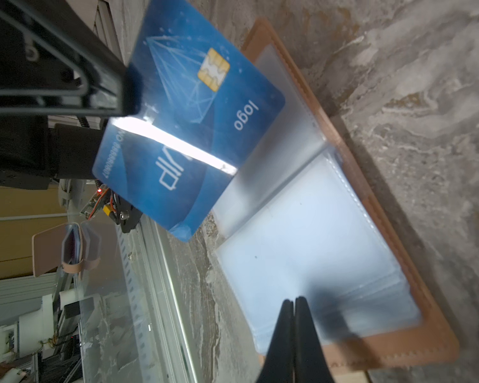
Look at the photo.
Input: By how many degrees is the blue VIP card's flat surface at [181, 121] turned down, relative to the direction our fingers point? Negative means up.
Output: -2
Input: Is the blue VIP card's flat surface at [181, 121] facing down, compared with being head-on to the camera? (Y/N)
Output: Y
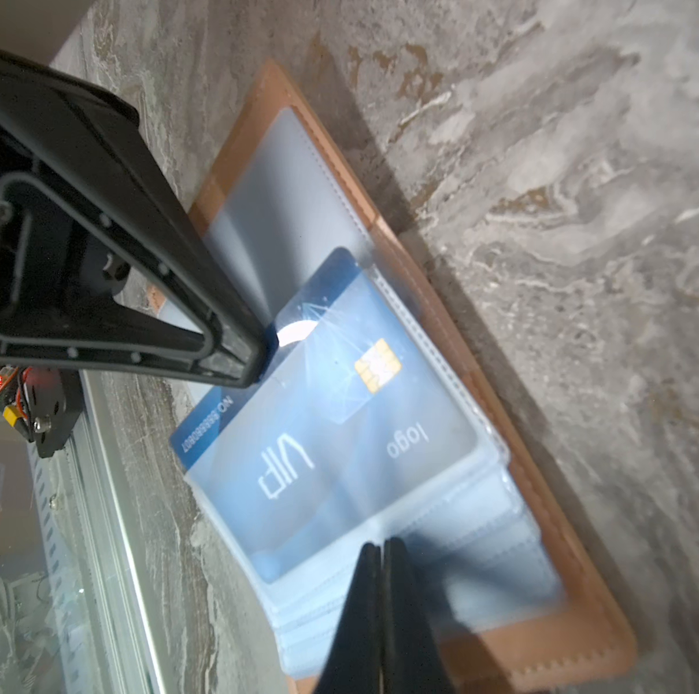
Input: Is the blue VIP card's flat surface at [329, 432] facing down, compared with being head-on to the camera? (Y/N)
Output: Y
